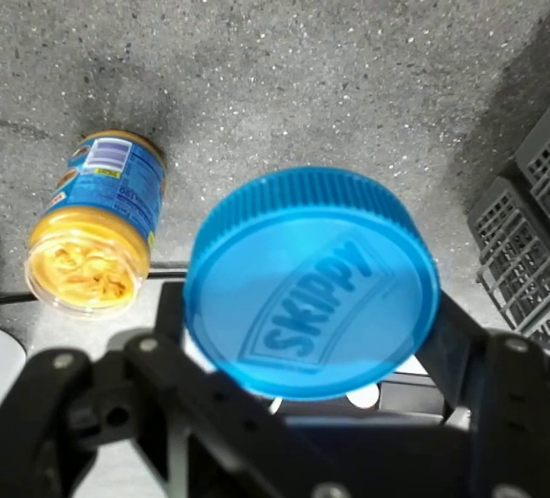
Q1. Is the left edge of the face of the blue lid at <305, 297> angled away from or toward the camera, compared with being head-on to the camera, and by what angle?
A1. toward the camera by 7 degrees

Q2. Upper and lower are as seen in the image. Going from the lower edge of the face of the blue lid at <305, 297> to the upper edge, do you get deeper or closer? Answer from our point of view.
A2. closer

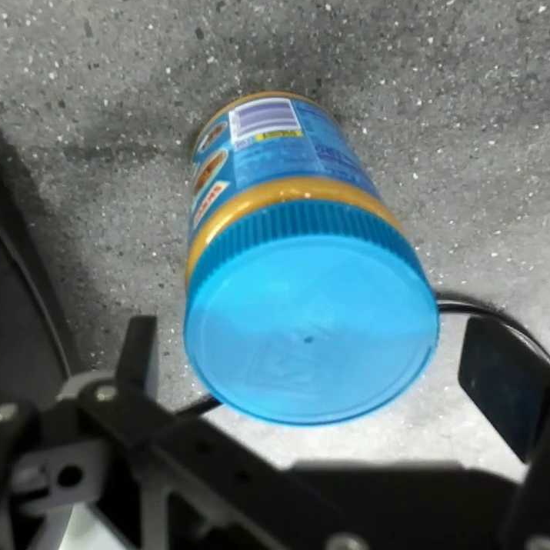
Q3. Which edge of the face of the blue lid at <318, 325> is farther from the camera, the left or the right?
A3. the right edge

